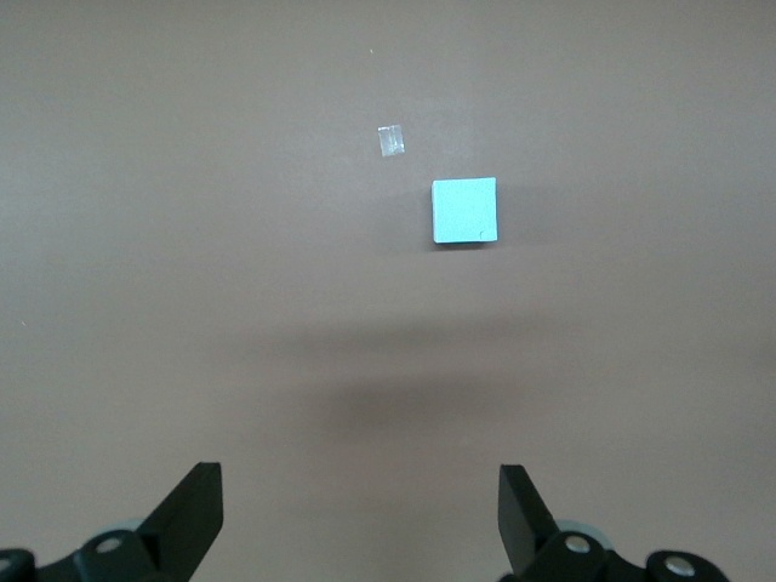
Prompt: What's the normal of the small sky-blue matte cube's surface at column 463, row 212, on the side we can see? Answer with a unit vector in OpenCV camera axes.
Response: [-0.04, 0.10, -0.99]

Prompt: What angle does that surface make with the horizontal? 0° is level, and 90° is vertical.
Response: 2 degrees

